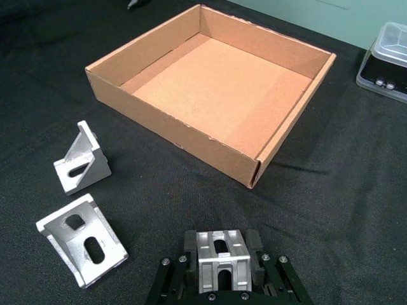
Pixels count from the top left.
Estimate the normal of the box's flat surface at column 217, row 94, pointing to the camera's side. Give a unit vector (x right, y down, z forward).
[0.06, -0.61, -0.79]
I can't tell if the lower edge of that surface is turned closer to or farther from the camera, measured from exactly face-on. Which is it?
Closer.
